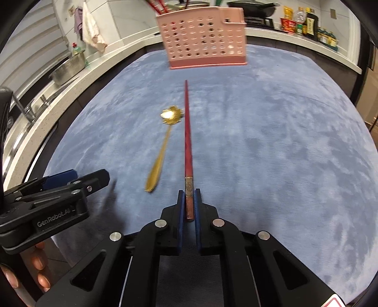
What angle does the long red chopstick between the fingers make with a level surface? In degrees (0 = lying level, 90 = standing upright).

1°

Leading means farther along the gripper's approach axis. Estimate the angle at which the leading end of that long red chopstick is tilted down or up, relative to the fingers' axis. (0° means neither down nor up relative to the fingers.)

40° up

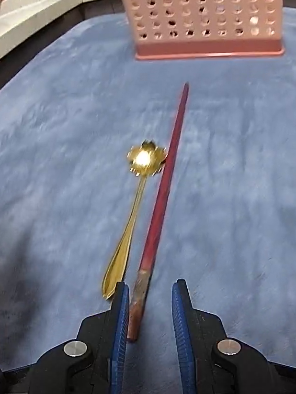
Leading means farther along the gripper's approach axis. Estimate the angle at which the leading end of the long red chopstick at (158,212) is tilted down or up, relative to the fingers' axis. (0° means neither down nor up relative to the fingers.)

41° up

